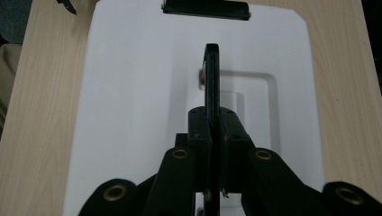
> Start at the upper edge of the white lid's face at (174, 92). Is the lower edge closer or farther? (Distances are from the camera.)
Closer.
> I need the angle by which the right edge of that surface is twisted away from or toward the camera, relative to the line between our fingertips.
4 deg away.
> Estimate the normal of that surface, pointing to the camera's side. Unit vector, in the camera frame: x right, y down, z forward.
[0.07, -0.14, -0.99]
